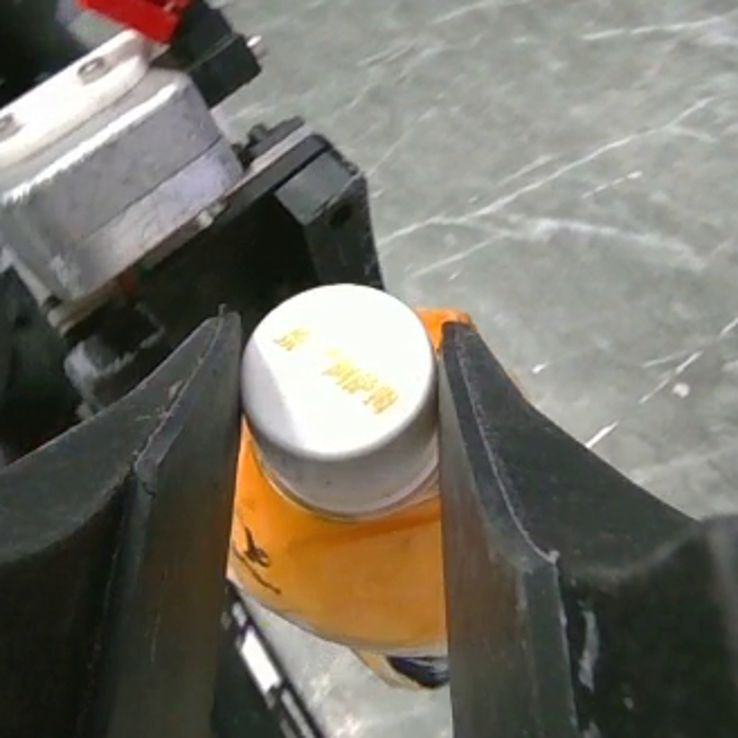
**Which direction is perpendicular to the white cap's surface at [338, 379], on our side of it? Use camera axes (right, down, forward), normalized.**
(-0.08, -0.43, -0.90)

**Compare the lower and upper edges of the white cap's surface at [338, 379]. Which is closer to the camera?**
The lower edge

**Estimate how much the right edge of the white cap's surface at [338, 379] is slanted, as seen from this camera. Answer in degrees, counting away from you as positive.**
-7

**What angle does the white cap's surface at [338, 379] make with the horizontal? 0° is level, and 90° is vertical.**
16°

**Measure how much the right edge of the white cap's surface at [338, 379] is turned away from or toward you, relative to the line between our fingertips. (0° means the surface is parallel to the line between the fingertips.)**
Toward me by 4°

